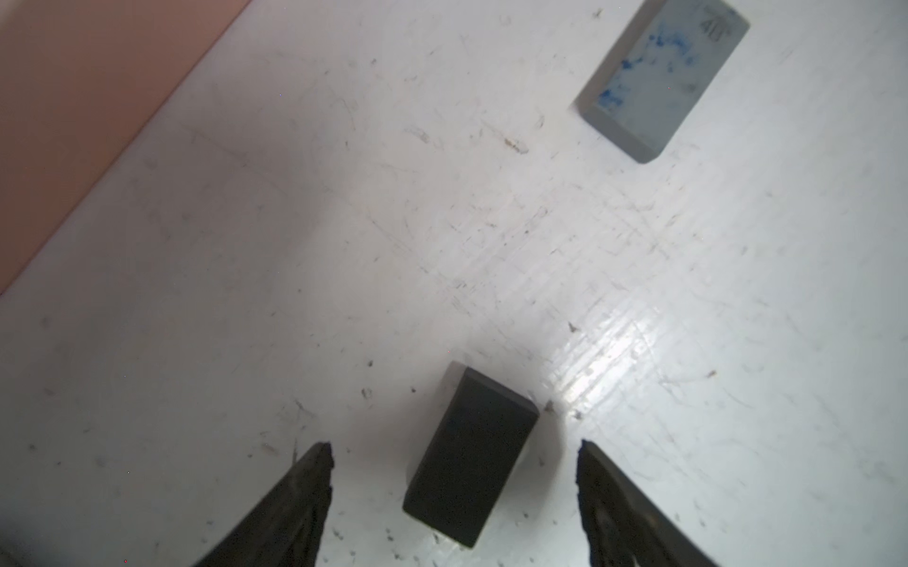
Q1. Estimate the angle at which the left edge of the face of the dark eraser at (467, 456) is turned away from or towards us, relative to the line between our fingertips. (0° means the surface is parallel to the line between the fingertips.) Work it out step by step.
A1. Normal (right, down, forward): x=-0.10, y=0.04, z=-0.99
Line between the fingertips: x=1.00, y=0.00, z=0.00
Result: away by 6 deg

